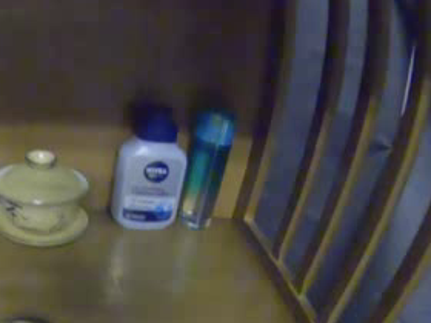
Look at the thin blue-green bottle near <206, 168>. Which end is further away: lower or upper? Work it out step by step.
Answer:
Ends: upper <218, 109>; lower <190, 228>
Axis, lower to upper (right, down, forward): x=0.23, y=-0.88, z=-0.41
Result: The lower end.
